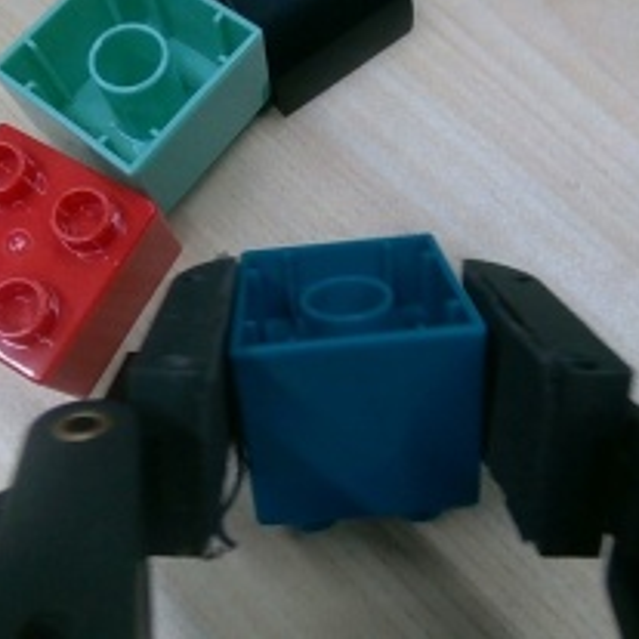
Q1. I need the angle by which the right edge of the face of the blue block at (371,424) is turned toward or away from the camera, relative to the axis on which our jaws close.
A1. 2° away from the camera

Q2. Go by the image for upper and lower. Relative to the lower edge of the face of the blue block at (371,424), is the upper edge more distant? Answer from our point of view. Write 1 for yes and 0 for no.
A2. 0

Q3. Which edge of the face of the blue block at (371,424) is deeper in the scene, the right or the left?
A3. the right edge

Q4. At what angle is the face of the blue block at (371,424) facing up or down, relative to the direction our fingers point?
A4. 1° down

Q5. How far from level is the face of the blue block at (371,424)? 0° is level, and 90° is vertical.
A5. 37°

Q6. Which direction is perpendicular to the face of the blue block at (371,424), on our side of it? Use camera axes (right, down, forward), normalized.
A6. x=0.07, y=0.40, z=-0.92

